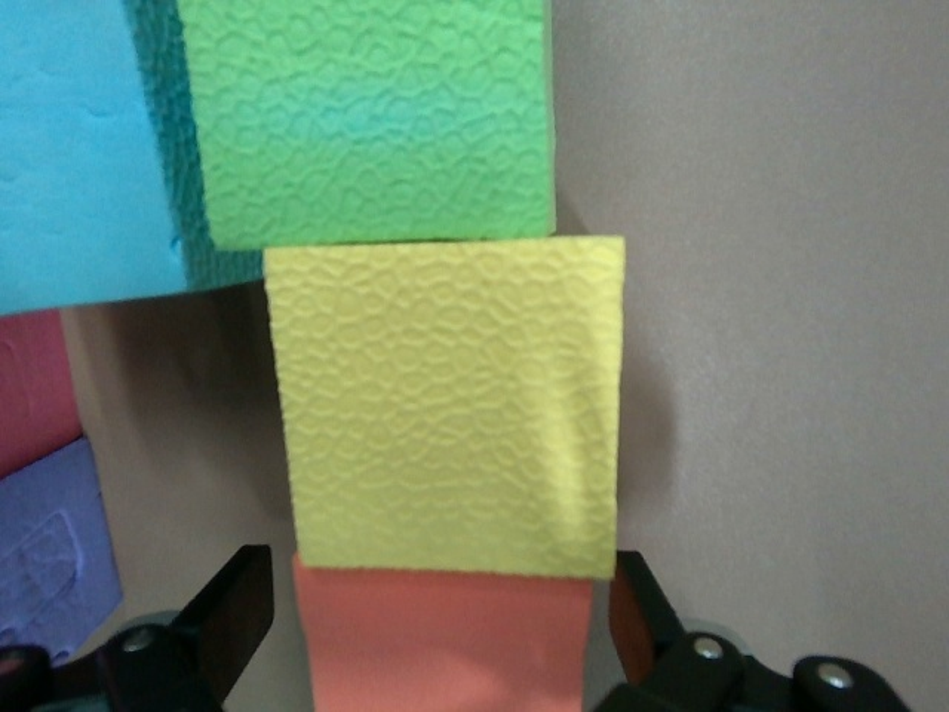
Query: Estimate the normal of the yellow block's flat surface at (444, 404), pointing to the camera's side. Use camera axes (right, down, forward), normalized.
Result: (-0.11, 0.21, -0.97)
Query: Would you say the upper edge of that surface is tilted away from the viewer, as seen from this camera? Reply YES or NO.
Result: NO
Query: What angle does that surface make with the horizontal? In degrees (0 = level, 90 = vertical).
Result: 1°
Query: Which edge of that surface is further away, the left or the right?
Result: Left
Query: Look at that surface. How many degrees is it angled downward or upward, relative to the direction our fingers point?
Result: Down by 8°
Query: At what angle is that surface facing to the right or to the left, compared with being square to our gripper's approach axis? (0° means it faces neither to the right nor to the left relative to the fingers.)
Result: Left by 6°
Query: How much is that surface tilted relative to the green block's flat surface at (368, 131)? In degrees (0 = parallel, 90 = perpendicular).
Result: 1°
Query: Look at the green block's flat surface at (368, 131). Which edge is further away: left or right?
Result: Left
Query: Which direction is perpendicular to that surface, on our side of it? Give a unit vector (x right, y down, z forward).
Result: (-0.12, 0.20, -0.97)
